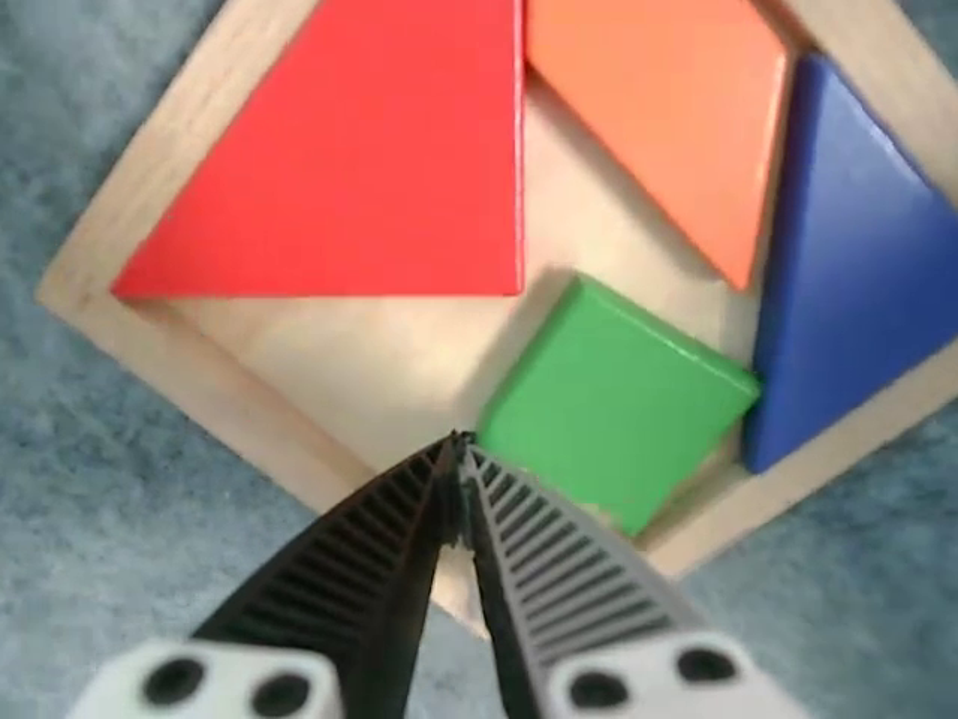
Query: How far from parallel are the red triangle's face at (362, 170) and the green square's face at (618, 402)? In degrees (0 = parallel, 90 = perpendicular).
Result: 2°
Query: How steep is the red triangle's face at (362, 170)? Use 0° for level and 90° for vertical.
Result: 0°
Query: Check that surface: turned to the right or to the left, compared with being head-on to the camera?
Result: Left
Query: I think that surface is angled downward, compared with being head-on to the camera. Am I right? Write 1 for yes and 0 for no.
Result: 1
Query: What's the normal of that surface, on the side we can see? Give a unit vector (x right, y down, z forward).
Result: (-0.08, 0.40, -0.91)
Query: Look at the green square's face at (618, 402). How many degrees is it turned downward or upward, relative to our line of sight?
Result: 29° down
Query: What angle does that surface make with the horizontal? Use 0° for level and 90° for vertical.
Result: 2°
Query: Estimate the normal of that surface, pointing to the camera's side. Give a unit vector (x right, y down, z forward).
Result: (-0.09, 0.43, -0.90)
